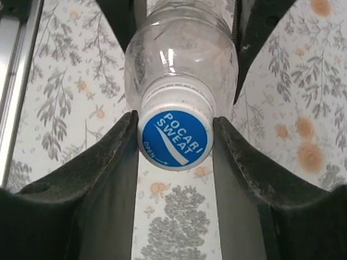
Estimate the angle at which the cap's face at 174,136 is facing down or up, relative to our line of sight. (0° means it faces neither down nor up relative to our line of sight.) down by 28°
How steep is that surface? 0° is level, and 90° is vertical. 44°
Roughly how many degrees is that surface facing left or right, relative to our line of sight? left by 4°
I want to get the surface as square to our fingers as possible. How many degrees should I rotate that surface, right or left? turn it right by 2°
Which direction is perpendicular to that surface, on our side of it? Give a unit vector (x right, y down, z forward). (-0.06, 0.46, -0.89)
